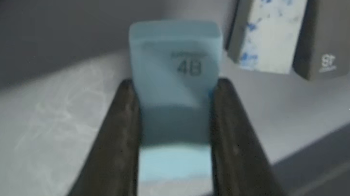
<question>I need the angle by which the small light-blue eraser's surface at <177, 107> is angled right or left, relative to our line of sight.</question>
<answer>5° right.</answer>
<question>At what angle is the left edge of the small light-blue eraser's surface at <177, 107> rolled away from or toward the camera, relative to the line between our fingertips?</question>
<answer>3° toward the camera.</answer>
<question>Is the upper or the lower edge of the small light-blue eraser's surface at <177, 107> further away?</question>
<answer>The lower edge.</answer>
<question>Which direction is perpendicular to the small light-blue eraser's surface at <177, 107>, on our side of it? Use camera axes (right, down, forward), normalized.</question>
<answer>[0.06, 0.62, -0.78]</answer>
